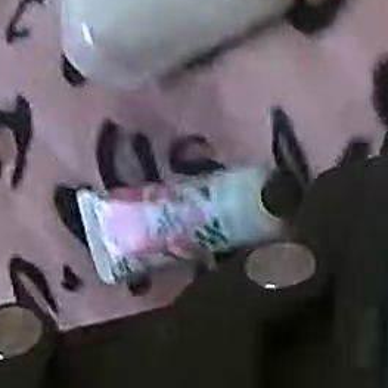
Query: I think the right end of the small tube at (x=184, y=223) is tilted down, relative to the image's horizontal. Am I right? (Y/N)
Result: N
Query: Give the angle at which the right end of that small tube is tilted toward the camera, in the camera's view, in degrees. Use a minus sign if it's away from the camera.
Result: 50
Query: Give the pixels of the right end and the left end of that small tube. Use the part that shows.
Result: (x=281, y=198) and (x=87, y=246)
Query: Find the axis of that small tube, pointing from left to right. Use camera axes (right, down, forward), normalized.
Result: [0.64, -0.20, -0.75]
